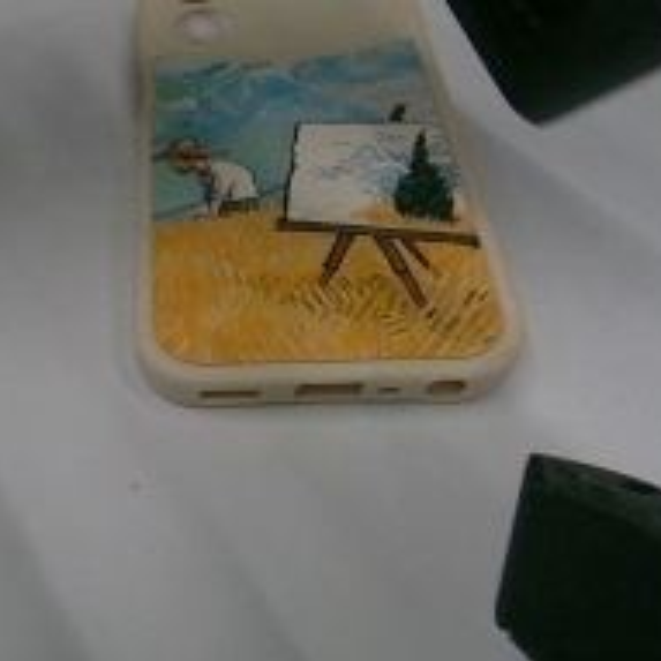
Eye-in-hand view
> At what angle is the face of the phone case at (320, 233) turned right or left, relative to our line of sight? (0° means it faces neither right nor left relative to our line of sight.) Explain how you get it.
Normal (right, down, forward): x=0.13, y=-0.61, z=-0.78
Result: 9 degrees right.
